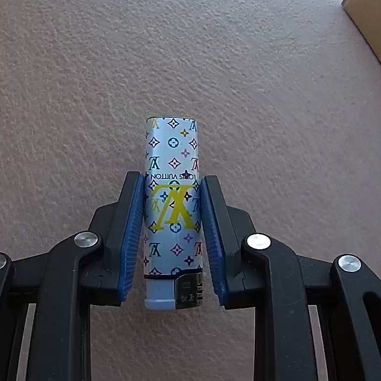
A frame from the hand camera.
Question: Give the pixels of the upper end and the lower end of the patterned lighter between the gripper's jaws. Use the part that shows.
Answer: column 172, row 117 and column 173, row 309

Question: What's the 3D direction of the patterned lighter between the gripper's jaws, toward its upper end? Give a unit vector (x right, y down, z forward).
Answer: [-0.03, -0.98, 0.19]

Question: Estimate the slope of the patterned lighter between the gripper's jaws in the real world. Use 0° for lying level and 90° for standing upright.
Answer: 4 degrees

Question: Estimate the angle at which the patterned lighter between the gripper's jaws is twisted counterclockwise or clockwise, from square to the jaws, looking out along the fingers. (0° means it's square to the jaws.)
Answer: 0 degrees

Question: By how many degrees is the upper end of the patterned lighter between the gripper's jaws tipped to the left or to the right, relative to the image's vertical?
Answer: 0 degrees

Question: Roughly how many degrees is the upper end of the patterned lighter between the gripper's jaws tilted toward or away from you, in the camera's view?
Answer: away from me by 7 degrees

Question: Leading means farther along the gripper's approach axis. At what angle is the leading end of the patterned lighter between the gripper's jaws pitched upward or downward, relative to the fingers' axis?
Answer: upward by 47 degrees

